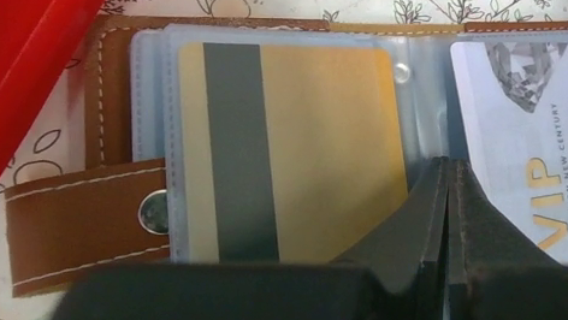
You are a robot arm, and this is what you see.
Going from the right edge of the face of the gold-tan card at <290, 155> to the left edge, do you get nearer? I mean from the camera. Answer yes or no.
yes
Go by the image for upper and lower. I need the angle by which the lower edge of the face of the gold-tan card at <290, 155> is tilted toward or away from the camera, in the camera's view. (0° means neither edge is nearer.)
toward the camera by 6°
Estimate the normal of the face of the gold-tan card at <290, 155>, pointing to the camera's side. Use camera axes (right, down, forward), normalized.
x=0.19, y=-0.10, z=-0.98
